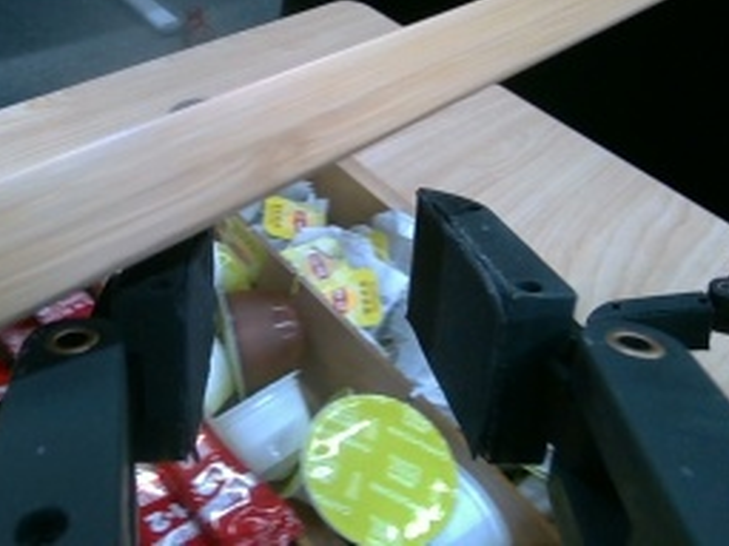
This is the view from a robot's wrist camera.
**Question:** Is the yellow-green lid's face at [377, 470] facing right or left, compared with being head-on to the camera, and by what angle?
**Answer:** 16° right.

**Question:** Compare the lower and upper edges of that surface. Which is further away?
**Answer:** Upper.

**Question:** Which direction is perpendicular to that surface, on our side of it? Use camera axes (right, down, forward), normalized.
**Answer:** [0.24, -0.61, -0.75]

